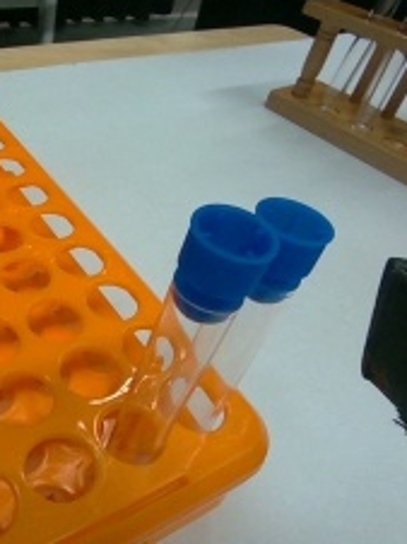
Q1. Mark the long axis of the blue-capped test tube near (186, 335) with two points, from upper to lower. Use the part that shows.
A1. (246, 210) and (124, 462)

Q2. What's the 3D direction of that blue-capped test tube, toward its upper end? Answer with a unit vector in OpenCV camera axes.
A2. x=0.31, y=-0.69, z=-0.65

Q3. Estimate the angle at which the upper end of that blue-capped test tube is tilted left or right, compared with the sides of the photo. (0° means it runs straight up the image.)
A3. Right by 26°.

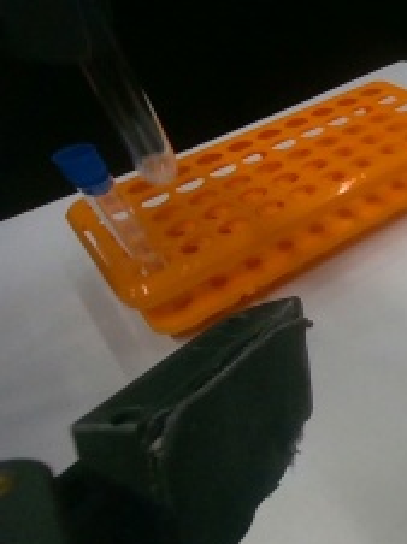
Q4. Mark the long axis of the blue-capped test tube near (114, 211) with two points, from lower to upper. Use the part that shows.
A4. (153, 271) and (69, 145)

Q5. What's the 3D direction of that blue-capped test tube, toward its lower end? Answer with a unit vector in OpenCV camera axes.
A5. x=0.31, y=0.65, z=0.70

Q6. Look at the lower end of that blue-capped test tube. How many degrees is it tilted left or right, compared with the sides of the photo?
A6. Right by 34°.

